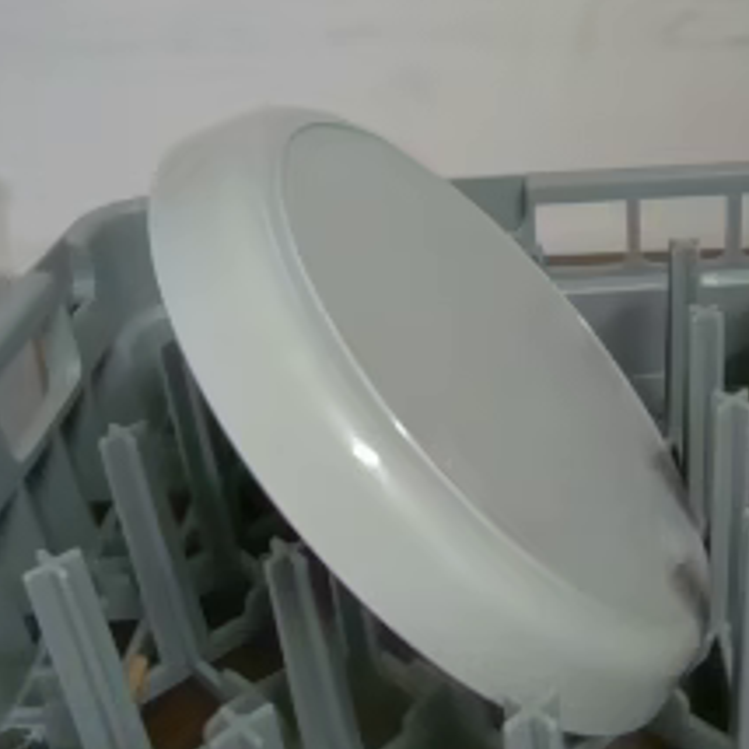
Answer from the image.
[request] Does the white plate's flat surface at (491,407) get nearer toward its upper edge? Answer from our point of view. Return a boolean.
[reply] False
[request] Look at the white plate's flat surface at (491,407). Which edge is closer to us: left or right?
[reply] Left.
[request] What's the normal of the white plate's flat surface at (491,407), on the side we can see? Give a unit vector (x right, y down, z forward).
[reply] [0.70, -0.56, -0.44]
